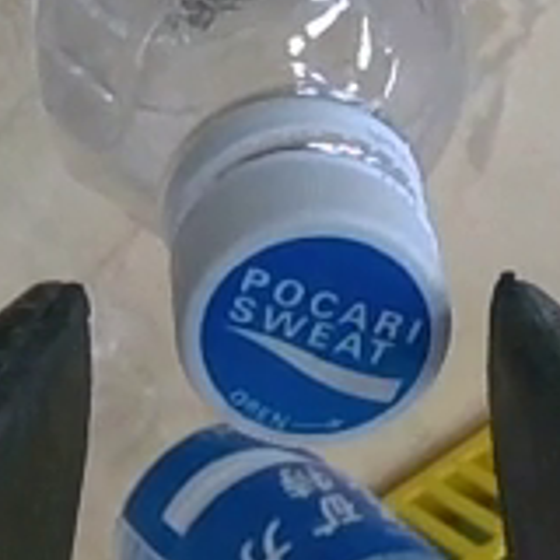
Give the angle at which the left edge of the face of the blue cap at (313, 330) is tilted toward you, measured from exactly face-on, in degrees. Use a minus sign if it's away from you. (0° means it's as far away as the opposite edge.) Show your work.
Normal (right, down, forward): [0.06, 0.46, -0.89]
Result: 6
